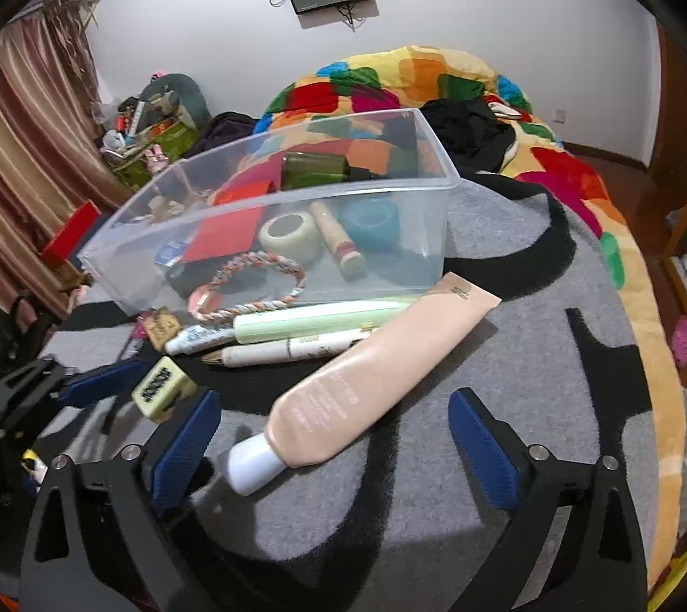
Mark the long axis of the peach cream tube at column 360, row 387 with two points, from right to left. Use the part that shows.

column 483, row 279 and column 226, row 481

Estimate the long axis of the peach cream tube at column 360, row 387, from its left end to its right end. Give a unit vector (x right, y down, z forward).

(0.78, -0.56, 0.27)

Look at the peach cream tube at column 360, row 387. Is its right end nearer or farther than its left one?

Farther.

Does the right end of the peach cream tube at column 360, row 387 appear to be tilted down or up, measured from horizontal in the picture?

Up.

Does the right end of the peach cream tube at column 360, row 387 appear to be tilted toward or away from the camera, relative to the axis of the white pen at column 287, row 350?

Away.

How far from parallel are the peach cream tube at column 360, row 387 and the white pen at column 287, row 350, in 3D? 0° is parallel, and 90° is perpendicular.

33 degrees.

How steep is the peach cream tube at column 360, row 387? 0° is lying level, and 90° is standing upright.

2 degrees.

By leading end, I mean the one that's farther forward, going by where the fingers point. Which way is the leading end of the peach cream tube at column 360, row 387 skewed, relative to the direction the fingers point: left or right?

Right.

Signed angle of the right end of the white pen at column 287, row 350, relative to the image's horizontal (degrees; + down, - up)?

-8

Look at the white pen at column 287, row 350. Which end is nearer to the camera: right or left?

Right.

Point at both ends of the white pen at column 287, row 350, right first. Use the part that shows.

column 372, row 337 and column 203, row 362

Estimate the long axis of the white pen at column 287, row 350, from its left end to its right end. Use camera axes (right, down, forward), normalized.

(0.98, -0.17, -0.10)

